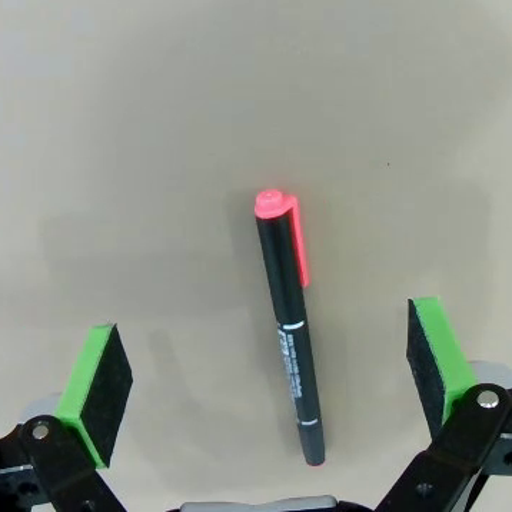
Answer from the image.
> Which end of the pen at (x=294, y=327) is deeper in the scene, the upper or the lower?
Lower.
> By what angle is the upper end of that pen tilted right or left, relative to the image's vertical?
Left by 8°.
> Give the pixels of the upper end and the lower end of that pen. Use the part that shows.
(x=273, y=189) and (x=314, y=465)
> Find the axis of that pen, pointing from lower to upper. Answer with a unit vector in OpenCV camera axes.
[-0.15, -0.85, -0.51]
